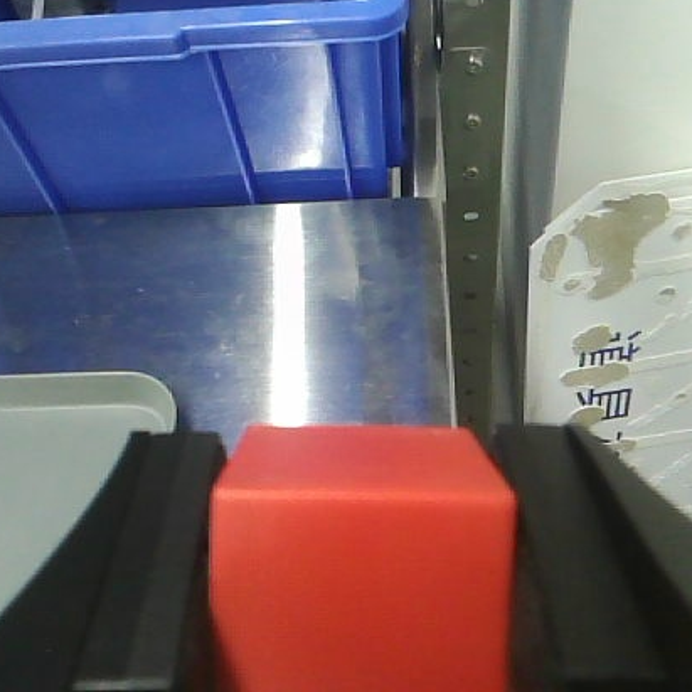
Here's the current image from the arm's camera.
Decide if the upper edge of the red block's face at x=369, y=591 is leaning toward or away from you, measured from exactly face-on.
toward me
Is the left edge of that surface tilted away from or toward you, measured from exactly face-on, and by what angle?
6 degrees toward me
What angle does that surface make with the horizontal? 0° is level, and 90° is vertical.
55 degrees
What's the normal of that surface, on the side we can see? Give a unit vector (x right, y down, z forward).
(0.06, 0.22, -0.97)
